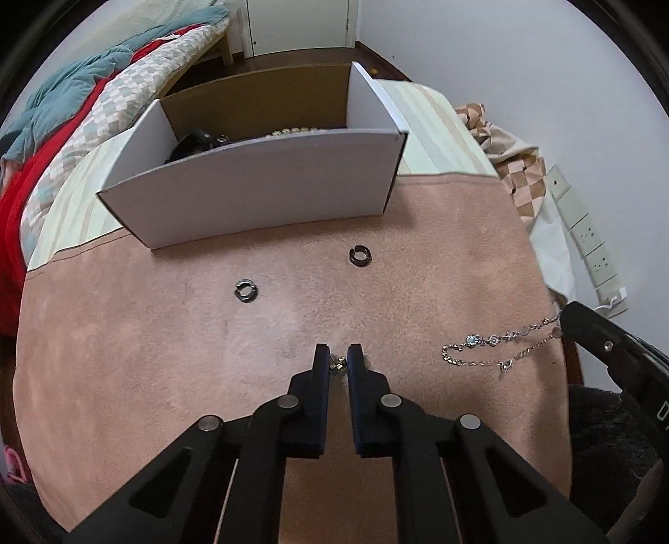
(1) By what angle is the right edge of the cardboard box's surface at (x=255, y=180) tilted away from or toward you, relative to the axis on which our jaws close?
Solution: Away by 10°
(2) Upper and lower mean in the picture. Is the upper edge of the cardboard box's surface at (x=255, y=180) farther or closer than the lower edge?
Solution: Closer
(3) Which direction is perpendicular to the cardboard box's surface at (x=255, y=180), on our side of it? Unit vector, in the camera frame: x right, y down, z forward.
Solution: (0.16, 0.90, -0.41)
